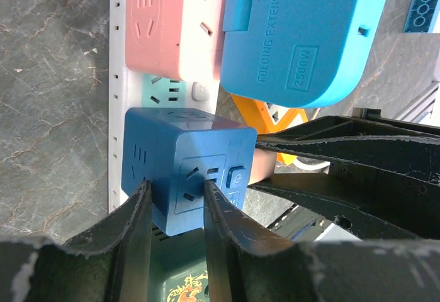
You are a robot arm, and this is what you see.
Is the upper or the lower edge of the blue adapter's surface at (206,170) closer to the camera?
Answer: upper
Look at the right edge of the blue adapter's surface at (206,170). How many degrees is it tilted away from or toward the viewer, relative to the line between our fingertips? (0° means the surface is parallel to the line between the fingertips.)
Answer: away by 32 degrees
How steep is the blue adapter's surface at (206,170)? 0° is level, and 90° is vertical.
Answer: 3 degrees
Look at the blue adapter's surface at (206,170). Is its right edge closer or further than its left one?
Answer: further
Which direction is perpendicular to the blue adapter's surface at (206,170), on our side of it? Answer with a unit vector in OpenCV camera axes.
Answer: x=0.64, y=0.28, z=-0.72
